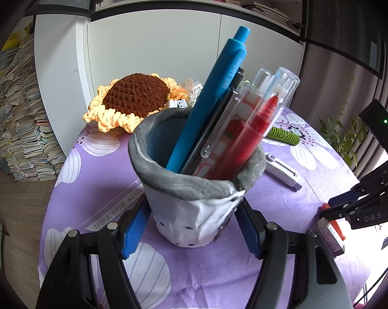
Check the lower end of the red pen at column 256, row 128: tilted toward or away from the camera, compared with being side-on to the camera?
Away from the camera.

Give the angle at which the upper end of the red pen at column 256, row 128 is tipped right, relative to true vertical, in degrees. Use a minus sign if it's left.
15

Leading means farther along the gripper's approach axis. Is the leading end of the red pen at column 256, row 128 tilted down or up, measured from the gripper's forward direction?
Down.

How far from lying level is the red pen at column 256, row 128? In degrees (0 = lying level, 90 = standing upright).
67 degrees.

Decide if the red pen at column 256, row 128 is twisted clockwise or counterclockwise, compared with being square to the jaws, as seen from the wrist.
Clockwise.

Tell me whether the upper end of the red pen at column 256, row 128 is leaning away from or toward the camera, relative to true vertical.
Away from the camera.

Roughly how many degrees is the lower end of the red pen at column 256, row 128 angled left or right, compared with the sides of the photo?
Left by 33 degrees.

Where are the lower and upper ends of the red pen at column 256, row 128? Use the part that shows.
column 217, row 183 and column 290, row 71

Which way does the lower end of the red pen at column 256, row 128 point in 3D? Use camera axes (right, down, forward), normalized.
(-0.42, 0.77, 0.48)

